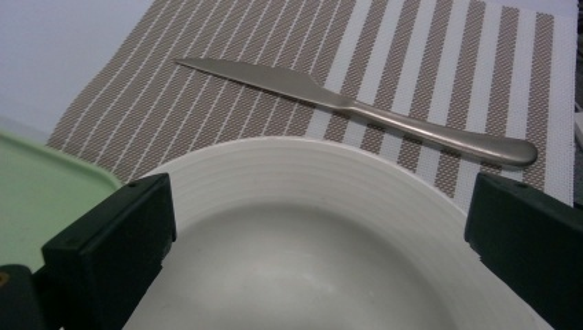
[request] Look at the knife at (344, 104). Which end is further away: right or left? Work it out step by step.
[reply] Ends: right (532, 164); left (178, 52)
Axis, left to right (right, down, forward): (0.92, 0.34, -0.21)
Result: The left end.
